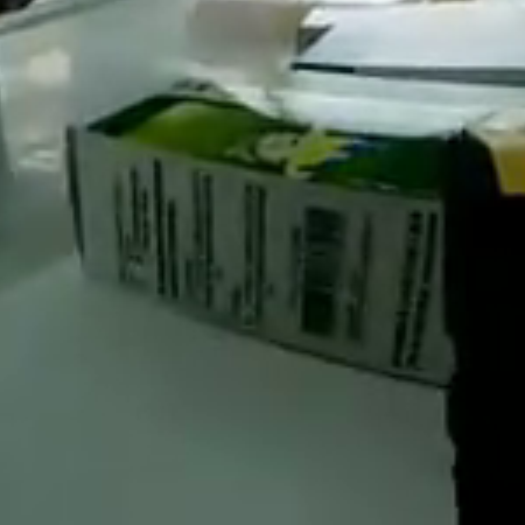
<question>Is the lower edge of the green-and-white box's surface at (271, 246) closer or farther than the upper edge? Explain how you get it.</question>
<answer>Normal (right, down, forward): [-0.52, 0.48, -0.71]
Result: farther</answer>
